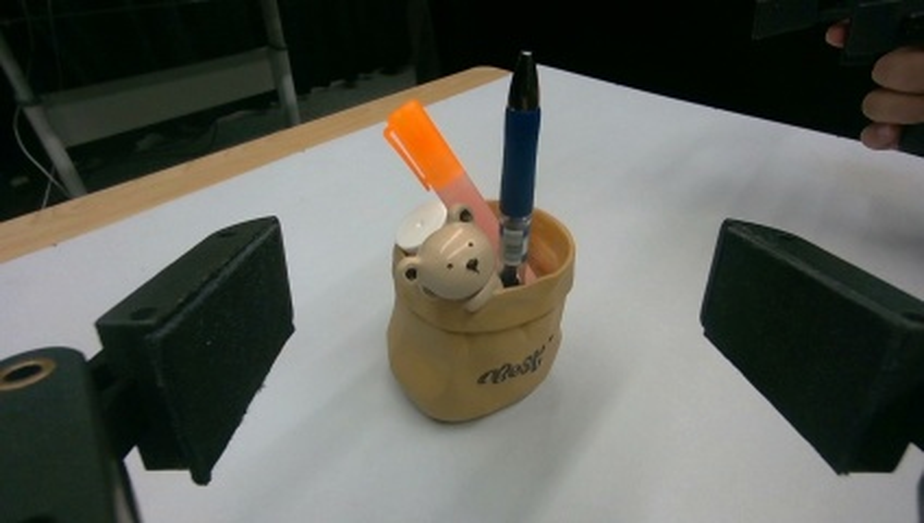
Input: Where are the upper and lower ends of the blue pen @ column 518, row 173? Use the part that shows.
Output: column 527, row 51 and column 510, row 286
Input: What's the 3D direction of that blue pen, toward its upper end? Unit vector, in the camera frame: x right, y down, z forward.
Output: (-0.01, -0.80, -0.60)
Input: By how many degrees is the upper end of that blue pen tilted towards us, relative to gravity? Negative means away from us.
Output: -1
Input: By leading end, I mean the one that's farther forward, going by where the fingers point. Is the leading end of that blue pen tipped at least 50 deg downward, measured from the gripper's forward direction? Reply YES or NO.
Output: YES
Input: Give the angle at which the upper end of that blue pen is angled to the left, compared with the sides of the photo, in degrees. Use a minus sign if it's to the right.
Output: -4
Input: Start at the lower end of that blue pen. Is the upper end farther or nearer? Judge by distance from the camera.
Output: nearer
